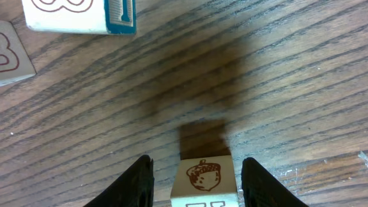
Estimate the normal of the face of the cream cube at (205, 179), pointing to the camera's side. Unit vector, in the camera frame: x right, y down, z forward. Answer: [-0.13, -0.96, -0.23]
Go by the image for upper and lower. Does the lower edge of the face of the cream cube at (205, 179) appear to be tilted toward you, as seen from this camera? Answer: Yes.
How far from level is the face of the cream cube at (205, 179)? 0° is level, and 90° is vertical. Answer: 86°.
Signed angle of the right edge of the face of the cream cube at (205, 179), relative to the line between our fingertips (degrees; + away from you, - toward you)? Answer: -7
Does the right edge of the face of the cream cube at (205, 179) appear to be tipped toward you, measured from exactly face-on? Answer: Yes.
